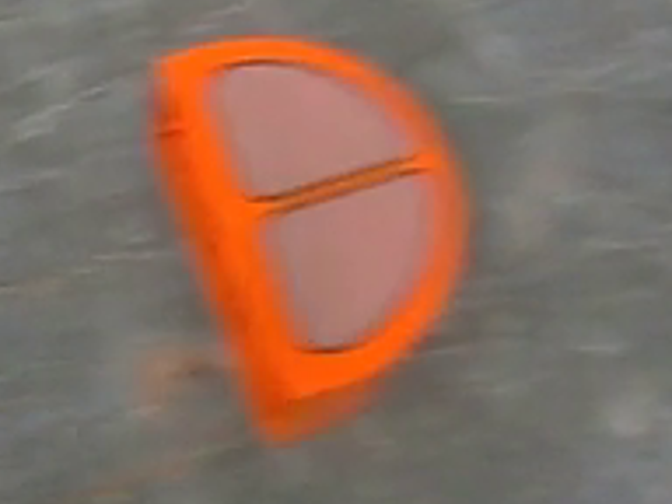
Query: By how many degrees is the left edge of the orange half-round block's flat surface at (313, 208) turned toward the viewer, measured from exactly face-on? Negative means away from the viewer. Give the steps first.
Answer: Normal (right, down, forward): x=0.13, y=-0.36, z=-0.92
Result: 7
